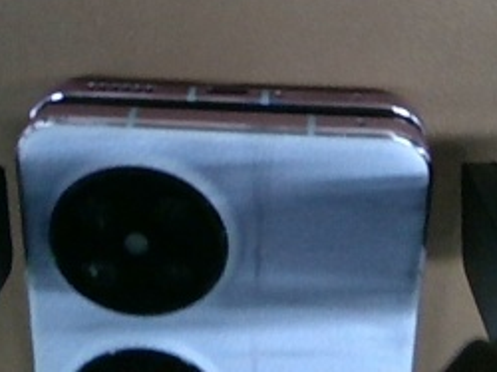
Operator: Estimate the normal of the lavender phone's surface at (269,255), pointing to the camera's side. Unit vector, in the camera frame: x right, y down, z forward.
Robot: x=-0.01, y=0.57, z=-0.82
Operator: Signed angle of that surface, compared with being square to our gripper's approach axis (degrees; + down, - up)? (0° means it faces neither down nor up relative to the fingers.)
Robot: 8
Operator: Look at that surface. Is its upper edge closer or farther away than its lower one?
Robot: closer
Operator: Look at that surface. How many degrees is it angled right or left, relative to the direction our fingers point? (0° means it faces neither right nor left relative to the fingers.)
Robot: 1 deg right
